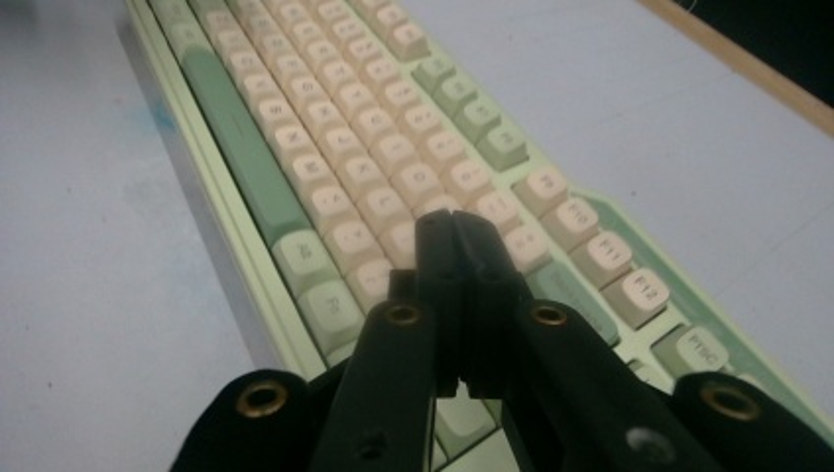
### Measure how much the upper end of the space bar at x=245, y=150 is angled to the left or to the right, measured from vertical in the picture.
27° left

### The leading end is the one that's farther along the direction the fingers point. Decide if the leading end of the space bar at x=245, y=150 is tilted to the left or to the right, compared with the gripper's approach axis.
Left

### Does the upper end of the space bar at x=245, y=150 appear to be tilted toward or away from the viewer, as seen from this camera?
Away

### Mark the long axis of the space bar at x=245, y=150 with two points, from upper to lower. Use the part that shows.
x=194, y=50 and x=289, y=237

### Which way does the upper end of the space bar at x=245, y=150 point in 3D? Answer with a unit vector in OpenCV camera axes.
[-0.51, -0.75, 0.42]

